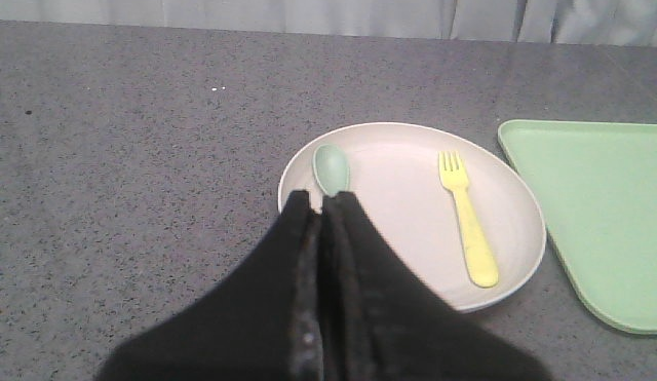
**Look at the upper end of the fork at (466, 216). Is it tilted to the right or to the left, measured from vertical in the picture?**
Left.

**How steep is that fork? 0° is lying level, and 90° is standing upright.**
0°.

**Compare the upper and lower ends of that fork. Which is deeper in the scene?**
Upper.

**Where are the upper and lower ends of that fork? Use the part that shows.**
(446, 150) and (488, 286)

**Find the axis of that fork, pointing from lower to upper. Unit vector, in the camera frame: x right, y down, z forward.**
(0.02, -0.66, 0.75)

